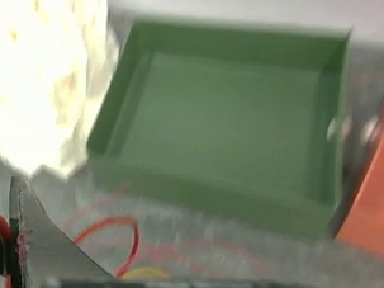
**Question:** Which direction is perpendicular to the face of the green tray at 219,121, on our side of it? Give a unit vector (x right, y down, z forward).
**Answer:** (0.02, -0.56, -0.83)

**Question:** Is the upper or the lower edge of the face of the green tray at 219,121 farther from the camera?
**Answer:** Upper.

